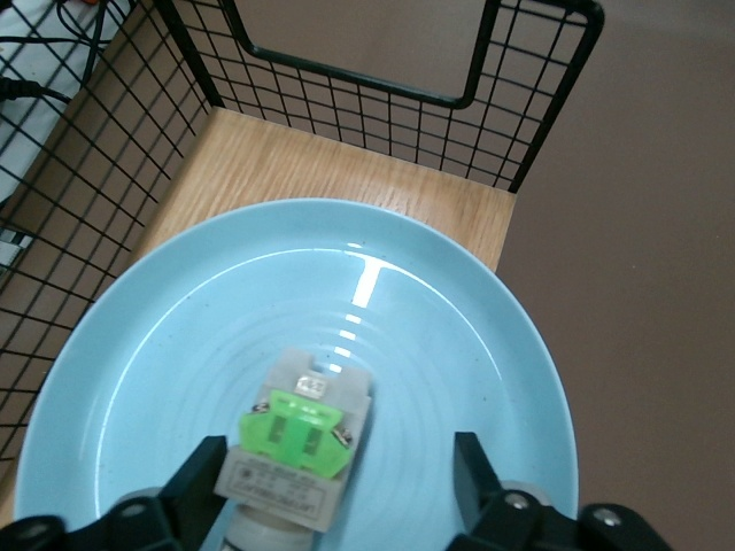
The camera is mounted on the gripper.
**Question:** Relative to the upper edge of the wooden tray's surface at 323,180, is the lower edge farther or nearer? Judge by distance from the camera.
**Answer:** Nearer.

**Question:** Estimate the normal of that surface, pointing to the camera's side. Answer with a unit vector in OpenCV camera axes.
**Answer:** x=-0.02, y=-0.32, z=-0.95

